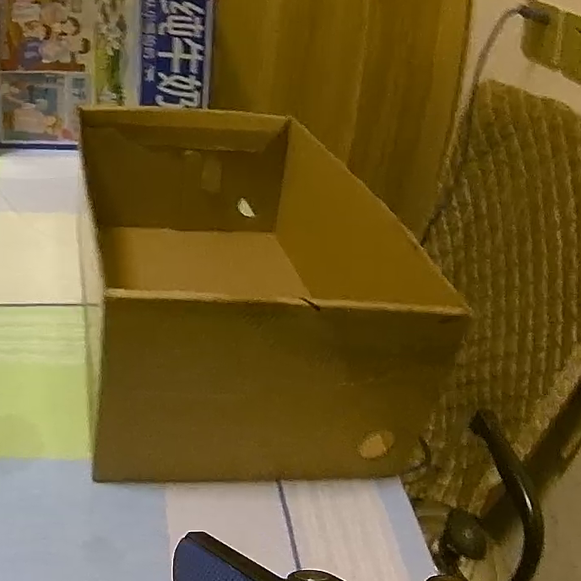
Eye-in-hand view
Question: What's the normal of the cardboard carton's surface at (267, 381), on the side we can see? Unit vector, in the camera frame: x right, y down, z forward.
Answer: x=0.30, y=0.52, z=-0.80

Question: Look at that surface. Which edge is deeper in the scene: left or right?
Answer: Right

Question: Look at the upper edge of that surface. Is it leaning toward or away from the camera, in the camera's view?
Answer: Toward

